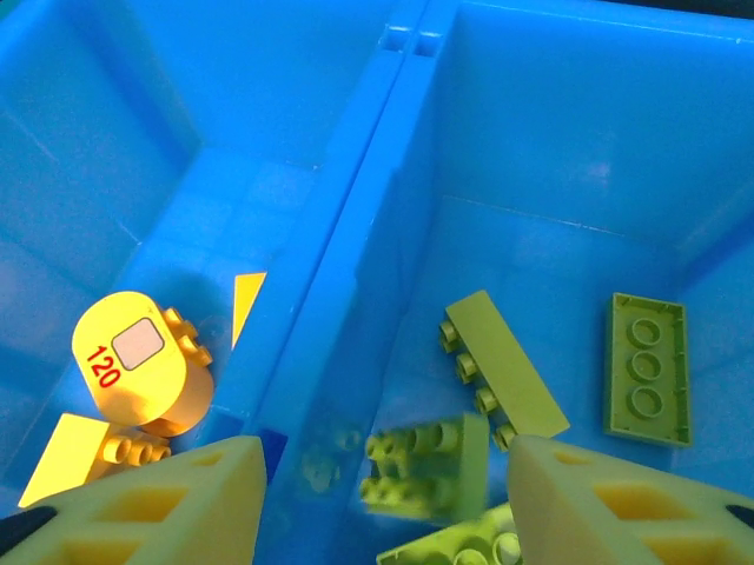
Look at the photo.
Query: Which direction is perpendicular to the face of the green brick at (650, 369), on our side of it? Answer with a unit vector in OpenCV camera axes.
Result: x=-0.08, y=-0.45, z=-0.89
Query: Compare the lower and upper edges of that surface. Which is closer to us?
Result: the lower edge
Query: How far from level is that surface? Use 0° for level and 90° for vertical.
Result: 1 degree
